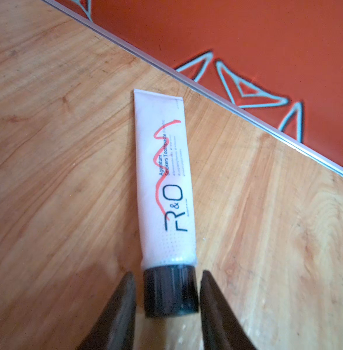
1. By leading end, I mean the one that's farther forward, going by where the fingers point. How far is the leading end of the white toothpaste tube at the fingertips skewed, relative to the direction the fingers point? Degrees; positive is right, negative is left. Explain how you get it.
Ends: upper (156, 87); lower (173, 316)
Axis, lower to upper (right, down, forward): x=-0.09, y=-0.80, z=0.59
Fingers: x=-0.03, y=-0.47, z=0.88
Result: -4
